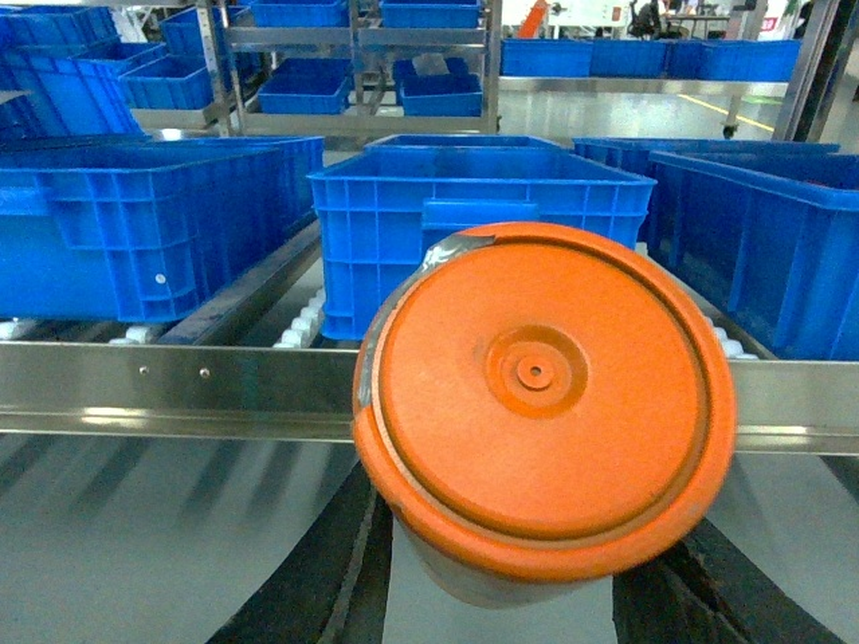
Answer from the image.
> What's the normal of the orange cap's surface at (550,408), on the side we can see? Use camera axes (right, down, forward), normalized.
[-0.04, -0.26, -0.96]
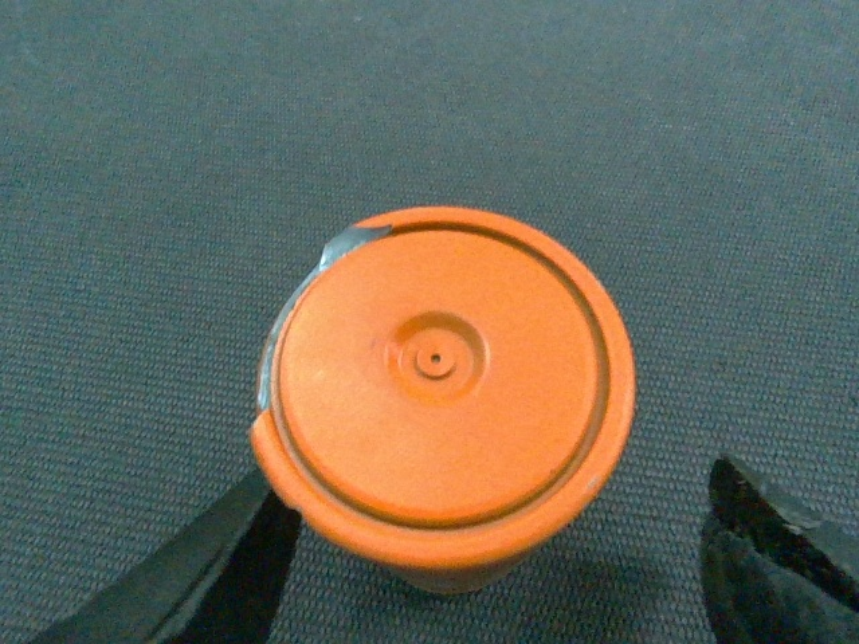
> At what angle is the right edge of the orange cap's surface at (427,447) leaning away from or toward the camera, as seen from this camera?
Toward by 4 degrees
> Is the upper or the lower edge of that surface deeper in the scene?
Upper
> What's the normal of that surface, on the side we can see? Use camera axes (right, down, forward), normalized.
[-0.06, -0.42, -0.90]
